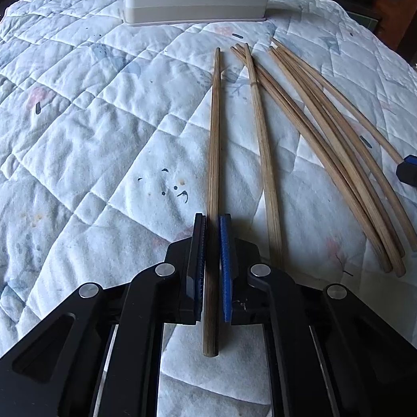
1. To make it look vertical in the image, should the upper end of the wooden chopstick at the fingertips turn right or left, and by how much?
Turn it left by 1°
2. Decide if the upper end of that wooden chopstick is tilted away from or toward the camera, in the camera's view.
Away from the camera
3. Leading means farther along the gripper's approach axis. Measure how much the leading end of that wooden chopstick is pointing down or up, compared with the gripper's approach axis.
Up by 40°
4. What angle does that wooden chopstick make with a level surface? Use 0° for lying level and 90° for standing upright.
1°
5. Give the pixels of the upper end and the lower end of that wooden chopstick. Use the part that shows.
217,47 and 209,356
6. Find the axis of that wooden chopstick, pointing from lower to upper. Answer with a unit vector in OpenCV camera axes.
(0.03, -0.92, 0.40)
